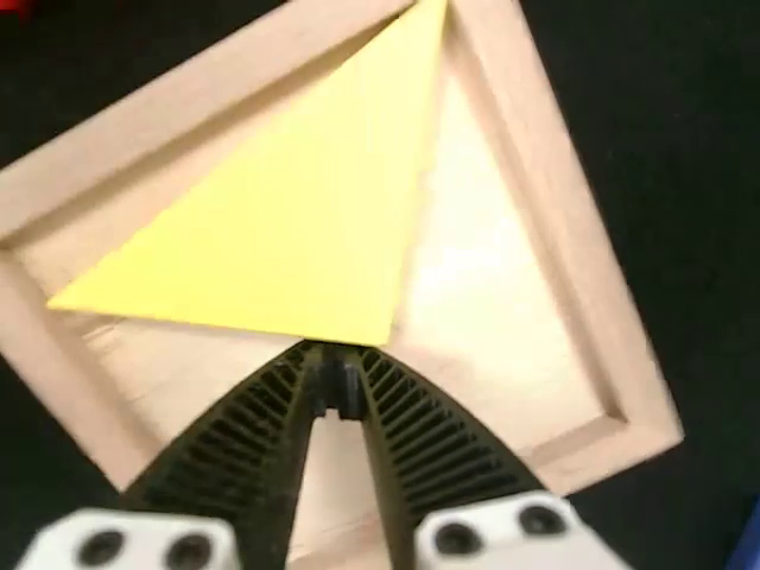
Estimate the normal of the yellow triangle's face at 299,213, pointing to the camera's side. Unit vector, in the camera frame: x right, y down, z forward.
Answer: [0.07, 0.27, -0.96]
